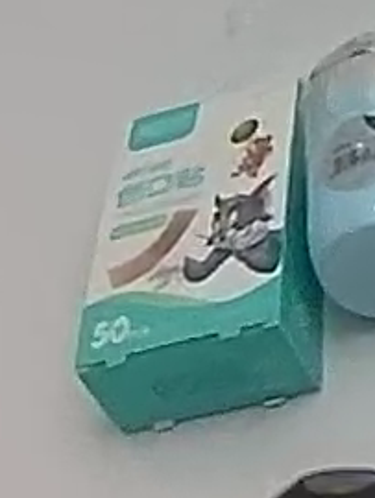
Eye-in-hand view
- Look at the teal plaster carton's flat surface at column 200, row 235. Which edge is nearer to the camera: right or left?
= Right.
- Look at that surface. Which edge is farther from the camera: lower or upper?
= Upper.
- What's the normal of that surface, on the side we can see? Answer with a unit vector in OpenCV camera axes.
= x=-0.43, y=-0.65, z=-0.63
